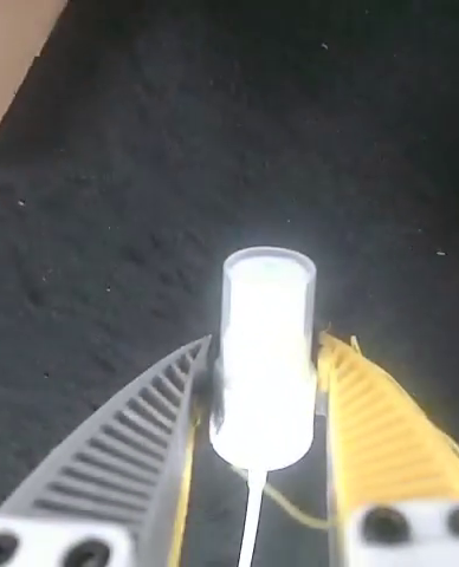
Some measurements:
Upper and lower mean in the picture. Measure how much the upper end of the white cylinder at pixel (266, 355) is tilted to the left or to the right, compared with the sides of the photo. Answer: right by 1 deg
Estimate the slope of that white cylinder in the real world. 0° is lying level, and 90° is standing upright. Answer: 15 deg
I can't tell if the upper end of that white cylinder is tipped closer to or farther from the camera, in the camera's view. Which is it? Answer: closer
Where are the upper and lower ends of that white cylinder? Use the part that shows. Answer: (268, 247) and (264, 470)
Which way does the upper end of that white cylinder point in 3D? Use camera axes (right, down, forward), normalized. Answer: x=0.01, y=-0.99, z=-0.14
